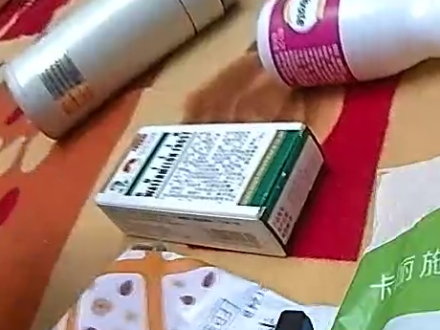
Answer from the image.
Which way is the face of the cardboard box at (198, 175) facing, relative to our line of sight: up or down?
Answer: up
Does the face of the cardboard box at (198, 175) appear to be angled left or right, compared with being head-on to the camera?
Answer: left
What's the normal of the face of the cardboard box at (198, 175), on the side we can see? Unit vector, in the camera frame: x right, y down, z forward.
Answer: x=-0.49, y=-0.64, z=-0.59
